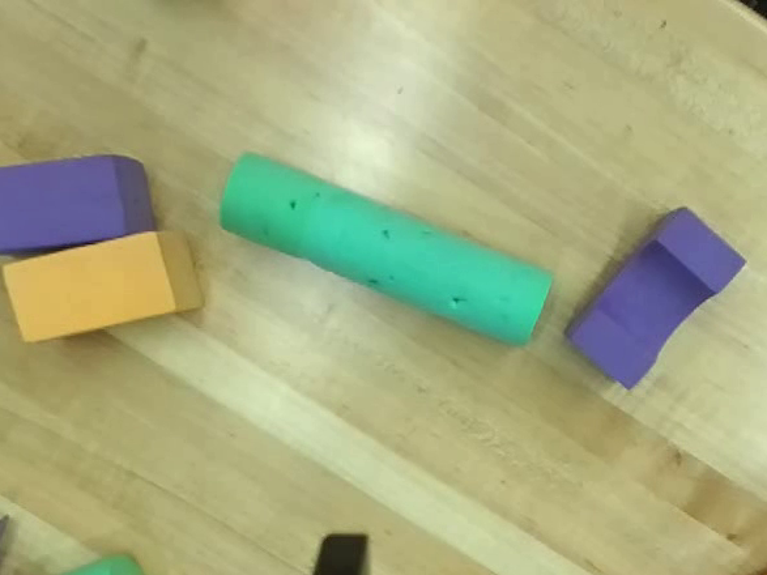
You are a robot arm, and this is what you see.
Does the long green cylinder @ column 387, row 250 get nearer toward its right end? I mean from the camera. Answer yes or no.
Yes
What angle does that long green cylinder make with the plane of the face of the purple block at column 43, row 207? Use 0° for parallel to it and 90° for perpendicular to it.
3 degrees
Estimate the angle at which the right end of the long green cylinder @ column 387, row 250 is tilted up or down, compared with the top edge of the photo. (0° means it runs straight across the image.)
Down by 23 degrees
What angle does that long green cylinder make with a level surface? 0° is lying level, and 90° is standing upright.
3 degrees
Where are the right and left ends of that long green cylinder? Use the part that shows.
column 539, row 315 and column 227, row 181
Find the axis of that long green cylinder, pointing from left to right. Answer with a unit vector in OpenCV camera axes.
(0.91, 0.38, -0.16)
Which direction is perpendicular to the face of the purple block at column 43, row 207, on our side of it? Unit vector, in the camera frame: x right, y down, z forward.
(-0.10, -0.02, -0.99)
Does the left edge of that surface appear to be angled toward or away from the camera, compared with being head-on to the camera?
Away
